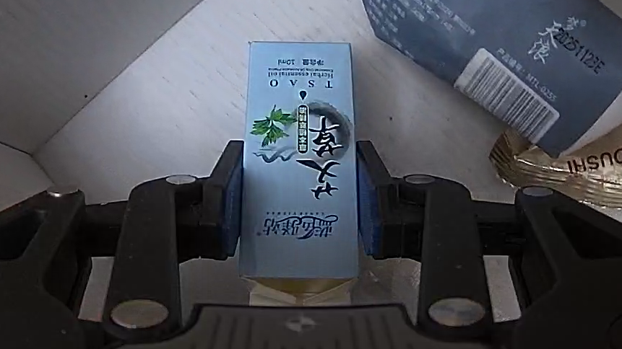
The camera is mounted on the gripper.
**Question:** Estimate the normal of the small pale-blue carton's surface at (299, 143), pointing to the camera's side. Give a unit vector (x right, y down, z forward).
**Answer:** x=0.05, y=-0.32, z=-0.95

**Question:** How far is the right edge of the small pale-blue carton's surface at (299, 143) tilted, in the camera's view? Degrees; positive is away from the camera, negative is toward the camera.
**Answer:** 2

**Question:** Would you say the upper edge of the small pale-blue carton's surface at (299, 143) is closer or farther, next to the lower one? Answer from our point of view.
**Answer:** Farther

